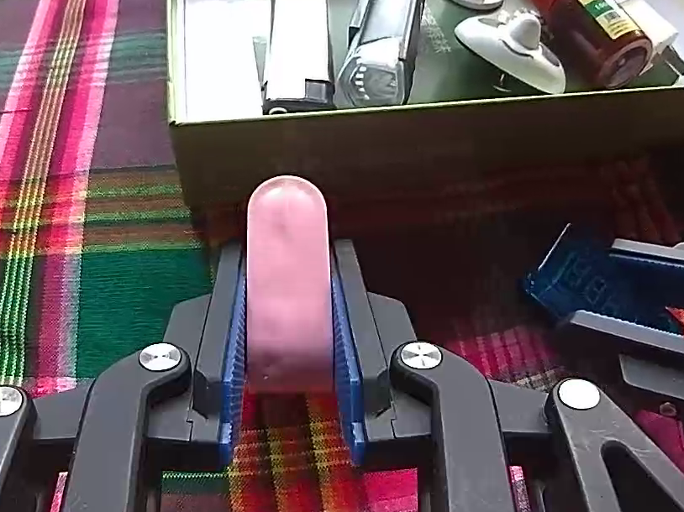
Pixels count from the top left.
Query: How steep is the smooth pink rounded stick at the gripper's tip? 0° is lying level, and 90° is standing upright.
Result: 9°
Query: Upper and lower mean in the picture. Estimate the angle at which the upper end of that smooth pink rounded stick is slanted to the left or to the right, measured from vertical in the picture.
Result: 2° right
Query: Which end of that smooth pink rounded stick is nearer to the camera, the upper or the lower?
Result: lower
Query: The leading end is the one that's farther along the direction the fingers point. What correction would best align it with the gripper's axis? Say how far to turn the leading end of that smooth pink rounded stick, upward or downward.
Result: turn it 43° down
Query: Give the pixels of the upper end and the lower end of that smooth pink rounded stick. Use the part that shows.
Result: (x=289, y=175) and (x=283, y=393)
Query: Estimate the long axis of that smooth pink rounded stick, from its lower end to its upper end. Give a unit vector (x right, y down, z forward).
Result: [-0.02, -0.96, 0.29]
